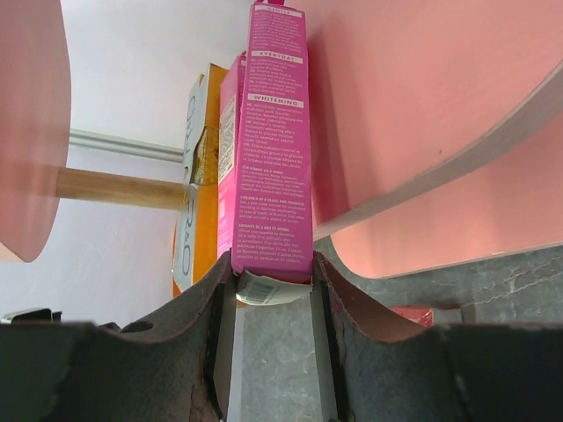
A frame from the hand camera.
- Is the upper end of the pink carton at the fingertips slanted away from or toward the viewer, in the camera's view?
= Away
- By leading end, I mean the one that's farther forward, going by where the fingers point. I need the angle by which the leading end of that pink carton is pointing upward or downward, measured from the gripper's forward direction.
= Up by 16 degrees
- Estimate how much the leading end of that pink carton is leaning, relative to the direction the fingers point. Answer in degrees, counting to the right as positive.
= 1
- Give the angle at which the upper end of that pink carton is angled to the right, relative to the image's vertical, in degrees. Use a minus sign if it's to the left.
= 1
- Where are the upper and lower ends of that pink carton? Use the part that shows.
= (277, 3) and (271, 303)
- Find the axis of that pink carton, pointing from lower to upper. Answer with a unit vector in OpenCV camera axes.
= (0.01, -0.91, 0.42)
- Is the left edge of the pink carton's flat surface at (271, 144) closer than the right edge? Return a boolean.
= True
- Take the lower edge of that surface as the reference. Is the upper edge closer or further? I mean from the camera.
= Further
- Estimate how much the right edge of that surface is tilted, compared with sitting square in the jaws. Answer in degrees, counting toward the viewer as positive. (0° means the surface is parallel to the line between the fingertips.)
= -10
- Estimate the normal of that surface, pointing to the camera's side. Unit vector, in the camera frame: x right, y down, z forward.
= (0.18, -0.41, -0.89)
